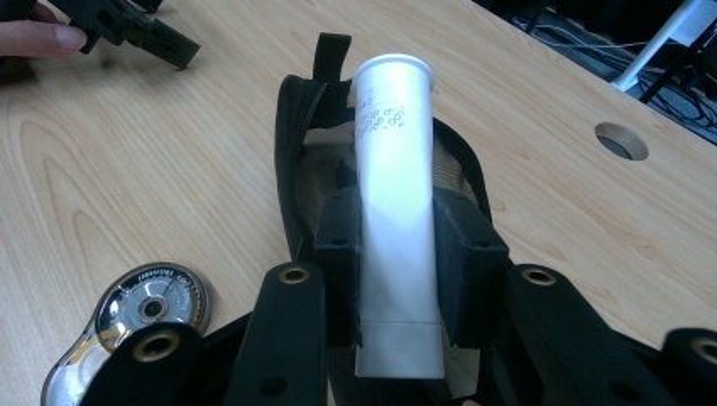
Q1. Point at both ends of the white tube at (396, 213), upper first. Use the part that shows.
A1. (392, 54) and (399, 377)

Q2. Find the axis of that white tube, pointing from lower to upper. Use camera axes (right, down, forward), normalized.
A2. [0.01, -0.96, 0.28]

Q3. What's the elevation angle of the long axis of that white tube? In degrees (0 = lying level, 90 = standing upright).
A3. 20°.

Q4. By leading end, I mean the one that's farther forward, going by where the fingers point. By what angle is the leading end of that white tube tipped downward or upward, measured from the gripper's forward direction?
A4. 56° up.

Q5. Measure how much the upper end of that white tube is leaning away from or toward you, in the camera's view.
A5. 18° away.

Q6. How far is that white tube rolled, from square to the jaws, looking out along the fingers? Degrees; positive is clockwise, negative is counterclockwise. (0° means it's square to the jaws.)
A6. 0

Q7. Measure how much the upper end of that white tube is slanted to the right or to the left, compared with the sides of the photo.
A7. 1° left.

